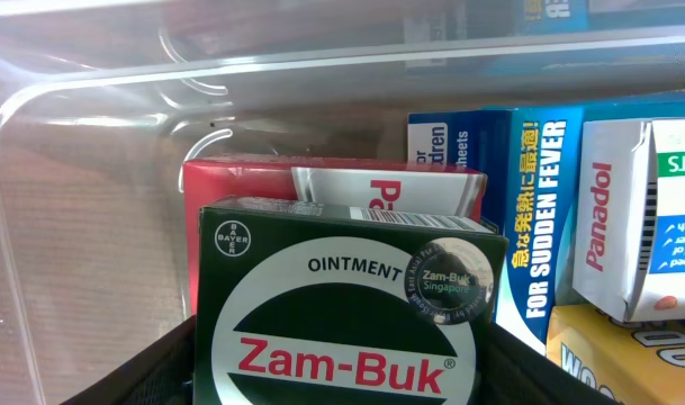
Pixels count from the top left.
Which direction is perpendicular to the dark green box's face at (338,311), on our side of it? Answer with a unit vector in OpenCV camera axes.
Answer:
[-0.01, 0.10, -0.99]
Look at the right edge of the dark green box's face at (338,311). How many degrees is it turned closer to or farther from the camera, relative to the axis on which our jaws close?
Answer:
closer to the camera by 3 deg
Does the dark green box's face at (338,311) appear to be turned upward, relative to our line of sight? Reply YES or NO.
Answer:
NO
